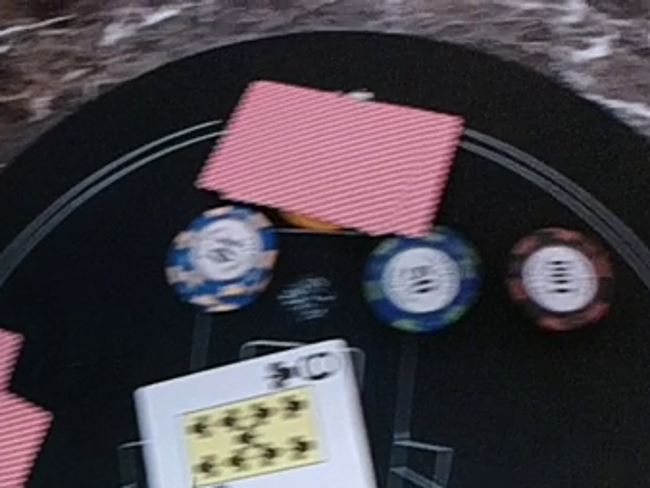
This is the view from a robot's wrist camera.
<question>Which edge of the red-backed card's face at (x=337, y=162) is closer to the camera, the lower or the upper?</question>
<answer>Lower.</answer>
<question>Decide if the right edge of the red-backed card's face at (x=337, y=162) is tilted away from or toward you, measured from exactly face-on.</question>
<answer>Toward.</answer>
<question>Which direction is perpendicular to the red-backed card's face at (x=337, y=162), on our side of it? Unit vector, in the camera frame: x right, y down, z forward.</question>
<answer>x=-0.19, y=-0.48, z=-0.86</answer>
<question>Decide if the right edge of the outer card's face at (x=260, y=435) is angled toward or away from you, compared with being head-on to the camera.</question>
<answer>Toward.</answer>
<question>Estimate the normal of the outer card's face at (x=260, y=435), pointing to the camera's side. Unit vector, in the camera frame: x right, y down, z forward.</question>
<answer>x=-0.15, y=-0.37, z=-0.92</answer>
